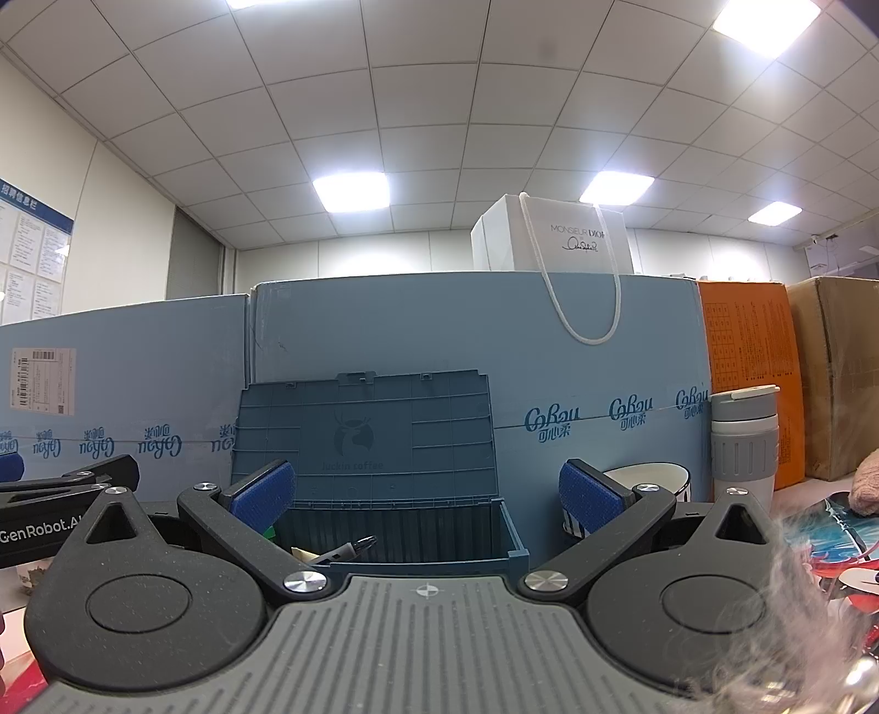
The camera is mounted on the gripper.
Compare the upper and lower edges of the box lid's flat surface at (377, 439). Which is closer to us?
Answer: Lower
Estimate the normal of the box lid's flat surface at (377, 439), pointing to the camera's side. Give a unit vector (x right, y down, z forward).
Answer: x=-0.06, y=-0.48, z=-0.88
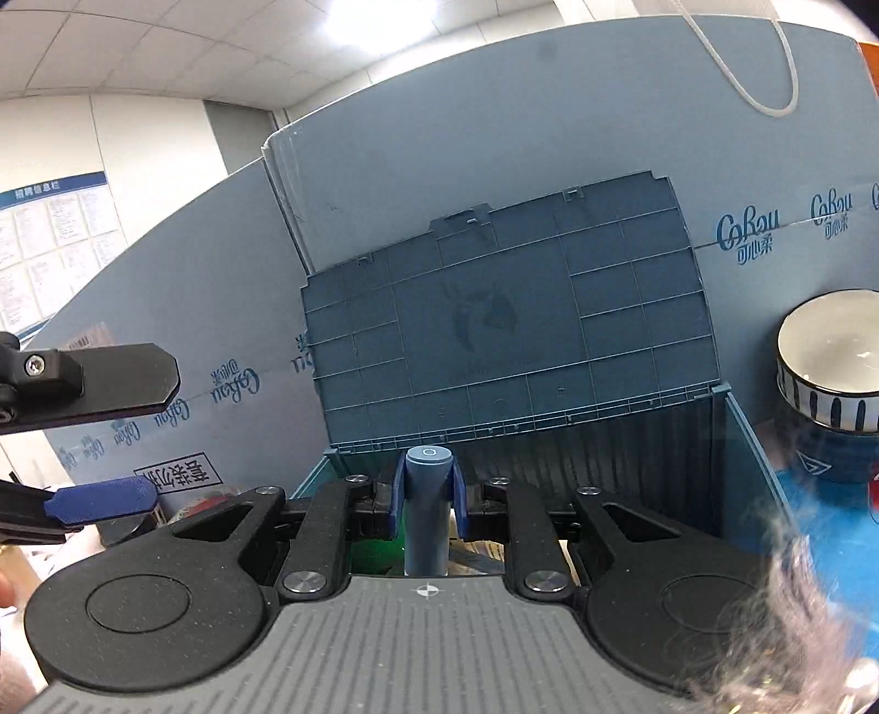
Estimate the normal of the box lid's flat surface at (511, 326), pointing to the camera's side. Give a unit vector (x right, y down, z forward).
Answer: x=-0.38, y=0.04, z=-0.92
